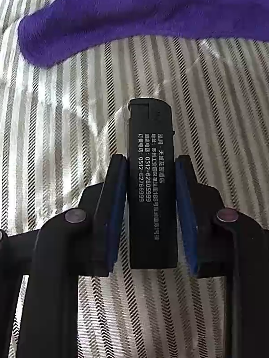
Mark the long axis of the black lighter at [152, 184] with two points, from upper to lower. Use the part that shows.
[153, 97] and [152, 269]
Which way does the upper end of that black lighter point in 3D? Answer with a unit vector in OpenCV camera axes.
(0.03, -0.98, 0.18)
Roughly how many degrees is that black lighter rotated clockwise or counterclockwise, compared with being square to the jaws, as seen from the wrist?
Clockwise by 1°.
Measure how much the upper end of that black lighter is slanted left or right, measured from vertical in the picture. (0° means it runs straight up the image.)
0°.
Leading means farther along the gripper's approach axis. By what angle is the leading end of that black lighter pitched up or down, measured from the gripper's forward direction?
Up by 46°.
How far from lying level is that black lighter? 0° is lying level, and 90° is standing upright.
1°.
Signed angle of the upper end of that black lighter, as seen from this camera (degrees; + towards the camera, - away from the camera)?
-10
